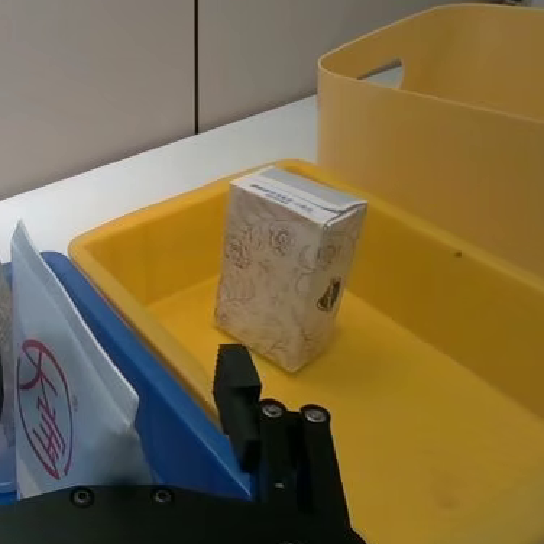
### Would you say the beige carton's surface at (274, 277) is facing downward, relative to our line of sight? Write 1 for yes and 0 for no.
1

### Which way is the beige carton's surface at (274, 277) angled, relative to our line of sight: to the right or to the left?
to the left

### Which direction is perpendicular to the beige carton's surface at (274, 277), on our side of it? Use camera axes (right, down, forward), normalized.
x=-0.62, y=0.42, z=-0.66

